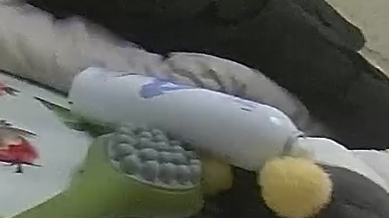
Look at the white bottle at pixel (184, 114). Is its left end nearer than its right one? No.
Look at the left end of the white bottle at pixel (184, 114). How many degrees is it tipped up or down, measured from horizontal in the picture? Up by 16 deg.
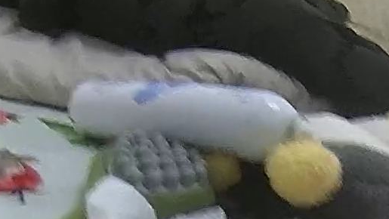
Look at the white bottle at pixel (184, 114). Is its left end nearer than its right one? No.
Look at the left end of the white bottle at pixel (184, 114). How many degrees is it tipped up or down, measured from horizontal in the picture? Up by 7 deg.
